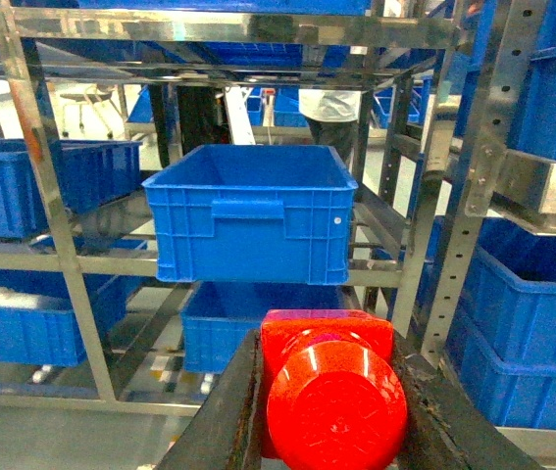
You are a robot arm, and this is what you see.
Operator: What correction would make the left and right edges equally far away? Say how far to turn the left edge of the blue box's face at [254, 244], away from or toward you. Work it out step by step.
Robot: Normal (right, down, forward): [-0.03, 0.40, -0.92]
Result: turn it 5 degrees toward me
